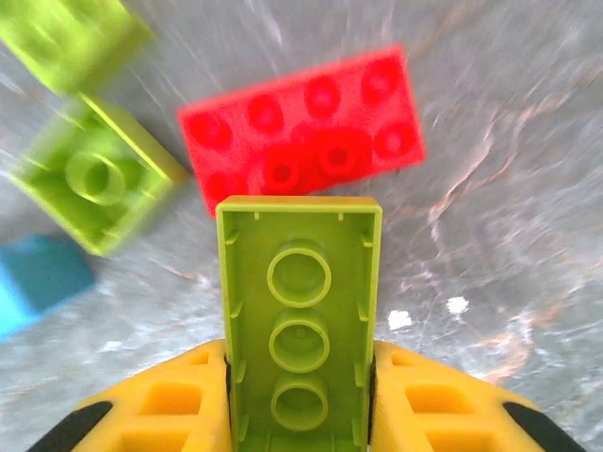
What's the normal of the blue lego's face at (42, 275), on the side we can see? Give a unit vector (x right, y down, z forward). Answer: (0.90, -0.41, -0.14)
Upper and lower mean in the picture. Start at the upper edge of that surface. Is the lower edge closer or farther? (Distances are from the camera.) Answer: Closer
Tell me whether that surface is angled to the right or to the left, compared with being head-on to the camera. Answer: To the right
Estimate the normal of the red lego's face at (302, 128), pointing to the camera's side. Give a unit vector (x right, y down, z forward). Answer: (-0.05, 0.15, -0.99)
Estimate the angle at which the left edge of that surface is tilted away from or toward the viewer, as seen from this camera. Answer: Away from the viewer by 3 degrees
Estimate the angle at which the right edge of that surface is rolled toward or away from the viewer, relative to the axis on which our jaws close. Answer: Toward the viewer by 2 degrees
